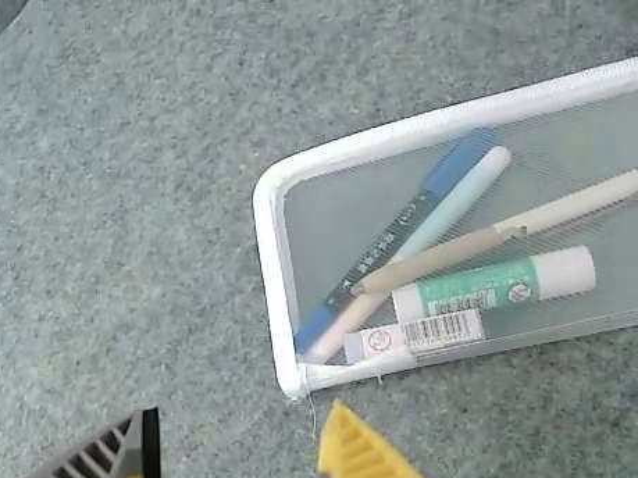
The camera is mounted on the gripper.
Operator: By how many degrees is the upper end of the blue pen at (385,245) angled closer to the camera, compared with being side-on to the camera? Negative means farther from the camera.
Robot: -16
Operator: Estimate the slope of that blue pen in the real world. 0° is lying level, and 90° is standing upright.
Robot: 1 degree
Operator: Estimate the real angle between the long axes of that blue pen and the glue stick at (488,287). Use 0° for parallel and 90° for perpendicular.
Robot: 40 degrees
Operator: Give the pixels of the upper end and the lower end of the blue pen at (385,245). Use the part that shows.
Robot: (488,126) and (294,349)
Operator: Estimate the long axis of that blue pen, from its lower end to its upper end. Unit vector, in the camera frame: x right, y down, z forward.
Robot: x=0.63, y=-0.75, z=0.21
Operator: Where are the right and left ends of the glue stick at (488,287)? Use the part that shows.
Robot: (594,267) and (394,305)
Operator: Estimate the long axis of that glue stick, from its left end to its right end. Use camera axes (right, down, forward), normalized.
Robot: x=0.98, y=-0.21, z=-0.04
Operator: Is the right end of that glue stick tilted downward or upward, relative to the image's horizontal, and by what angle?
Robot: 11 degrees upward
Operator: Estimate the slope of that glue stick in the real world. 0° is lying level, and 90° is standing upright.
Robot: 4 degrees
